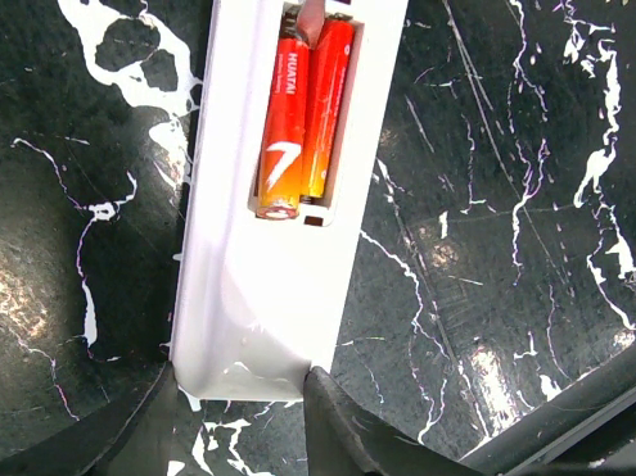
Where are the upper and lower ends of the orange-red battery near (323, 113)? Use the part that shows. (335, 19) and (311, 196)
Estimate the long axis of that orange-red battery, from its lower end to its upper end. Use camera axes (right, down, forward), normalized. [0.13, -0.99, -0.08]
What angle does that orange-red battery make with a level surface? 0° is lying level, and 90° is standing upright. 0°.
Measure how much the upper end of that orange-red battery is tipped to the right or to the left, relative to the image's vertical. Right by 8°.
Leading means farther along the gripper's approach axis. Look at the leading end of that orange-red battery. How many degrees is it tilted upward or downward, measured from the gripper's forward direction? Up by 54°.
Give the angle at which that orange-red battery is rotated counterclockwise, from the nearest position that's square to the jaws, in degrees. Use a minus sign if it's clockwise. -7
